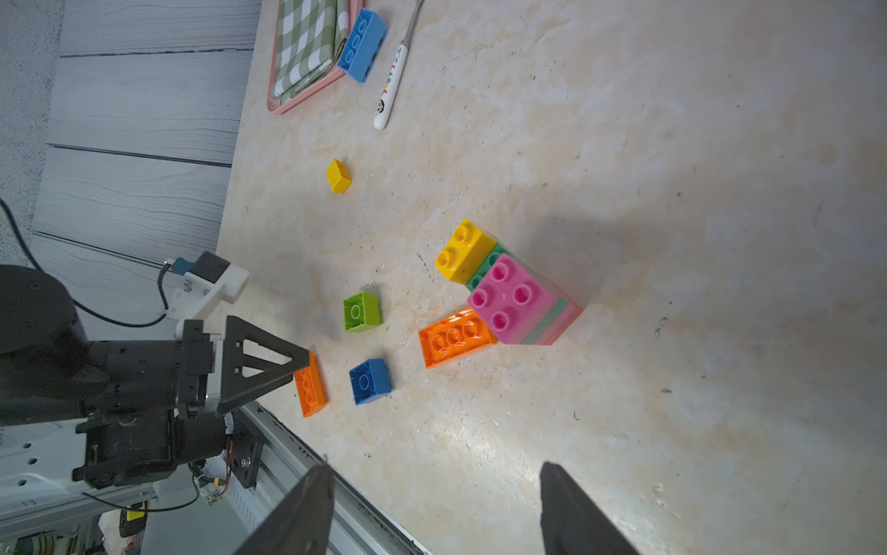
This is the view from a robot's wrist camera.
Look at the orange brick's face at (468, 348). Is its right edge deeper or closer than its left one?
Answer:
closer
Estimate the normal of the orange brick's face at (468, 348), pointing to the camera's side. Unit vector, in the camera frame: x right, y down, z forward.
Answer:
[-0.58, -0.15, -0.80]
